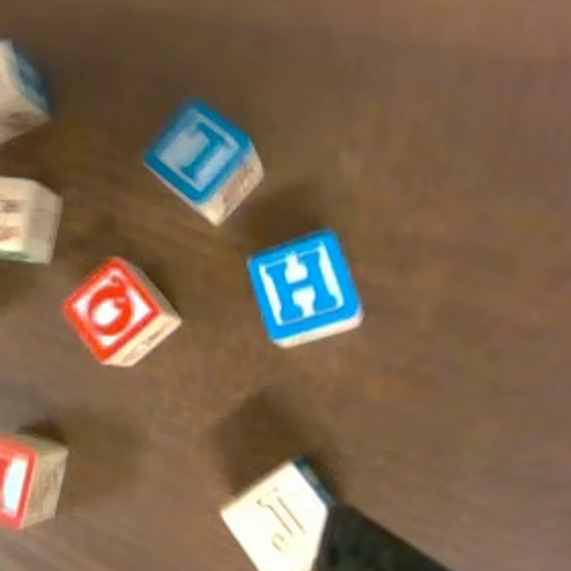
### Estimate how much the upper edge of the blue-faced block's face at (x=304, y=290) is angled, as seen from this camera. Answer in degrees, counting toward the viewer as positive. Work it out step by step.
Normal (right, down, forward): x=-0.14, y=-0.13, z=-0.98
Result: -7

